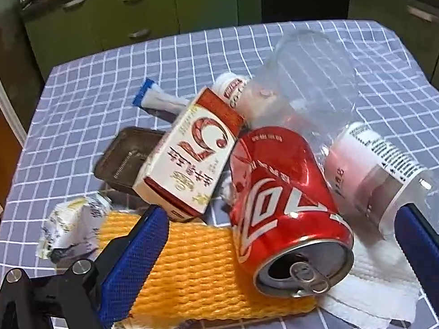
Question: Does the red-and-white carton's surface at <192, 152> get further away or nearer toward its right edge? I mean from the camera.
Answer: Further away

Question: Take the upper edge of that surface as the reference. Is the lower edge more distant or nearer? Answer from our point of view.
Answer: Nearer

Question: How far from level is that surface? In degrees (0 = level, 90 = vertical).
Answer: 44°

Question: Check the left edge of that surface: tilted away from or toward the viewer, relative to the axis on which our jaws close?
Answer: Toward

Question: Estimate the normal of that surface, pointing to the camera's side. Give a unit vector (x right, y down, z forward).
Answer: [0.54, -0.34, -0.77]

